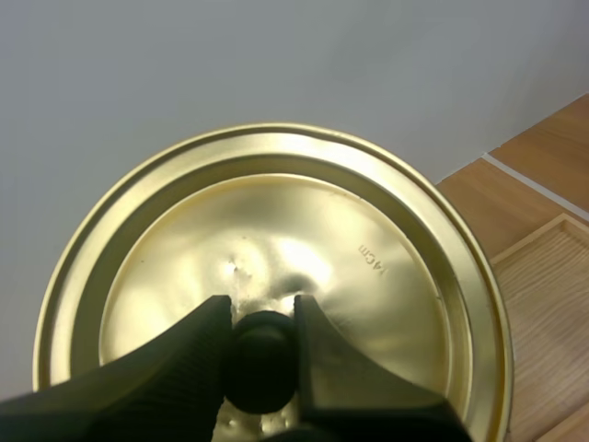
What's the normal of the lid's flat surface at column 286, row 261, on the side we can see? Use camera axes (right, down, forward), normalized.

(-0.07, -0.16, -0.98)

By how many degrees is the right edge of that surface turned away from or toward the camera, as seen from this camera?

5 degrees toward

